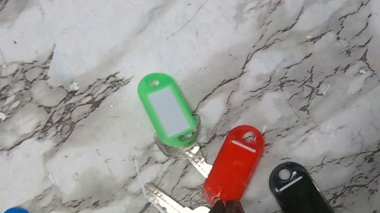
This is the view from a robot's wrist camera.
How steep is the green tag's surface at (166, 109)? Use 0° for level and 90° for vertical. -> 15 deg
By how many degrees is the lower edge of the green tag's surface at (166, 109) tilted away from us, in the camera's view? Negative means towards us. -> -27
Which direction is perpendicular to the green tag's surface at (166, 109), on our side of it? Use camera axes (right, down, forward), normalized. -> [-0.14, -0.46, -0.88]
